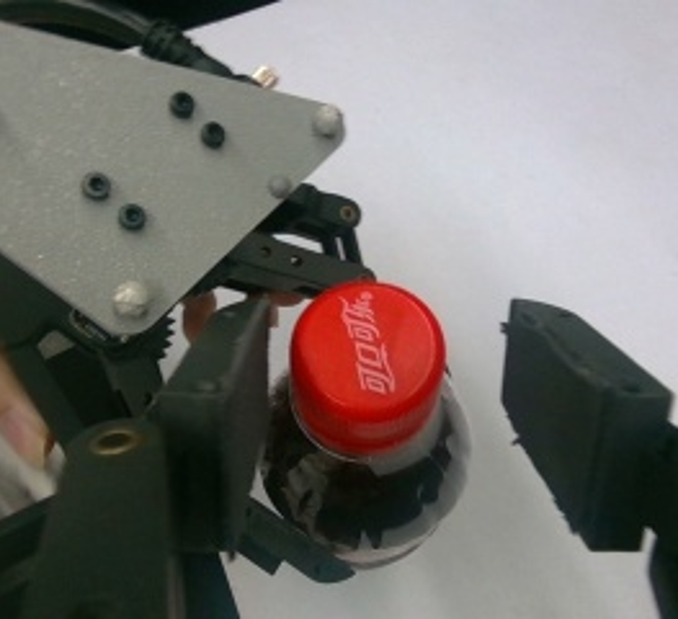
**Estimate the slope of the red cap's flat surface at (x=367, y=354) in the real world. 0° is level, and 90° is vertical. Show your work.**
Normal (right, down, forward): x=0.02, y=-0.38, z=-0.93
Up: x=-0.04, y=-0.44, z=-0.89
Result: 6°

